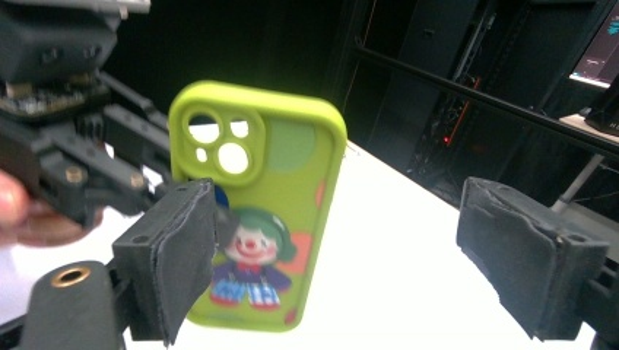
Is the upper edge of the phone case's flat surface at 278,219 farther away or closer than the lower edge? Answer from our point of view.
Closer.
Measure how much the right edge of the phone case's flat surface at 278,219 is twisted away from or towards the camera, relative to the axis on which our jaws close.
Away by 1°.
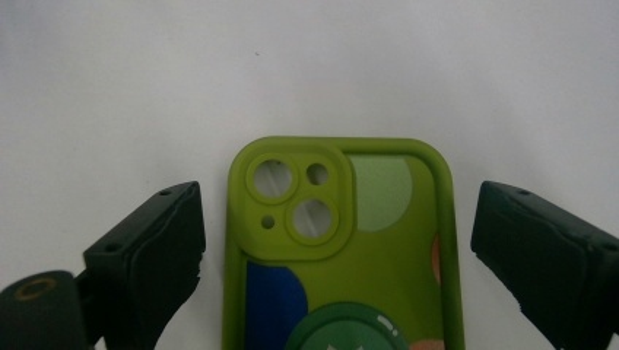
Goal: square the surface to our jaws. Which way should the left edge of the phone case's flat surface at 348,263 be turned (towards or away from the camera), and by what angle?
Turn it away from the camera by 2°.
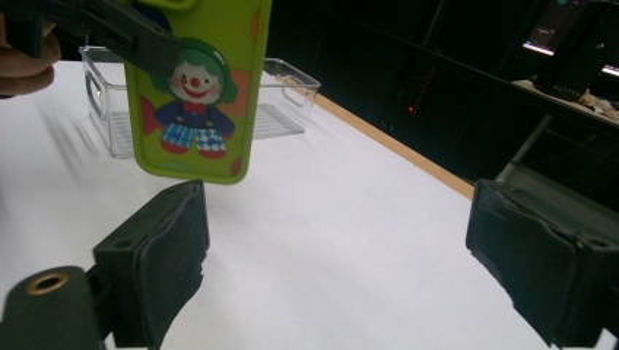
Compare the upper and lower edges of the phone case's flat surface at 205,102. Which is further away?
Lower.
